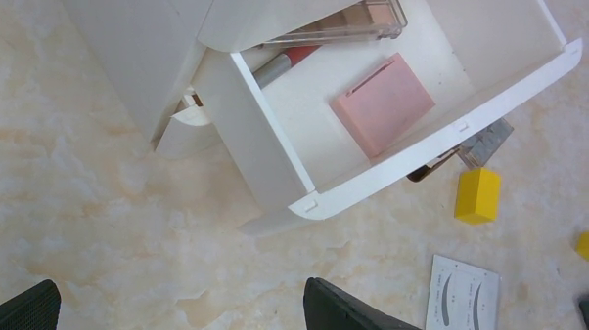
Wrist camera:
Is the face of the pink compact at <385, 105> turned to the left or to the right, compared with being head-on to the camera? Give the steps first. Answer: Normal (right, down, forward): [0.44, -0.26, -0.86]
Result: To the right.
